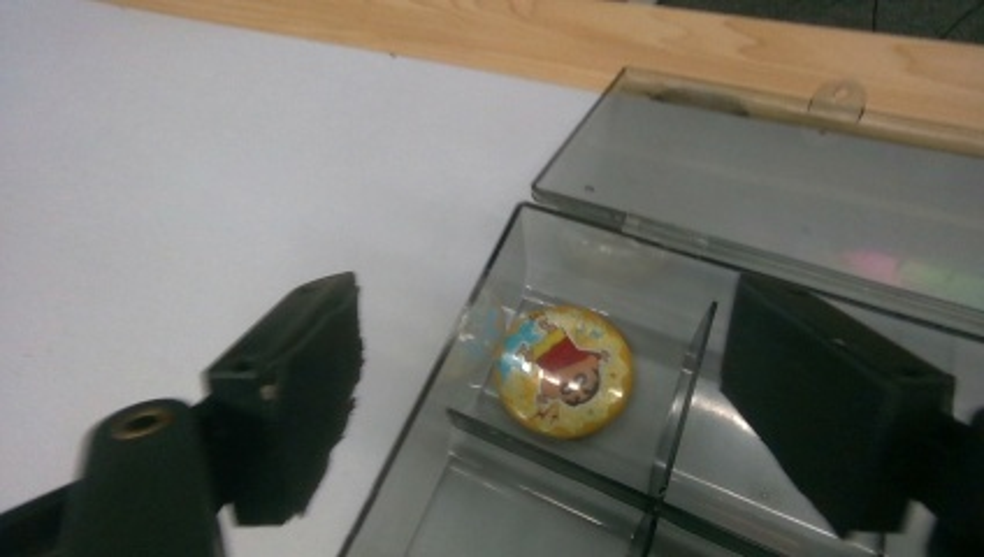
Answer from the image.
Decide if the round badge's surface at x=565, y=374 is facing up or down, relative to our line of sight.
up
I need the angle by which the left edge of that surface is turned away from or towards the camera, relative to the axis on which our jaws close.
5° away from the camera
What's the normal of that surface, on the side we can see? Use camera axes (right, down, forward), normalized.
x=-0.09, y=-0.52, z=-0.85
